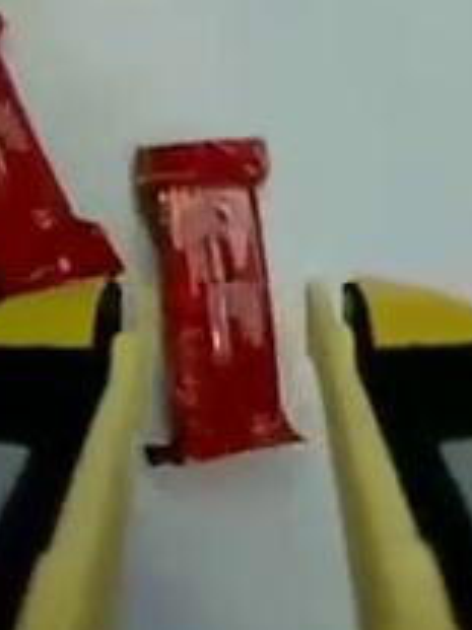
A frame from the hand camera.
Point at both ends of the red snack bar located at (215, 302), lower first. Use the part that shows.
(235, 458) and (198, 143)
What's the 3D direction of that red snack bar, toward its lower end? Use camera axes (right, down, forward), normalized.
(0.12, 0.98, -0.16)
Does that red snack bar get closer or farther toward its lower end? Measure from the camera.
Closer
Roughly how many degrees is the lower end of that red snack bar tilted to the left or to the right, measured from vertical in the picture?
To the right by 7 deg
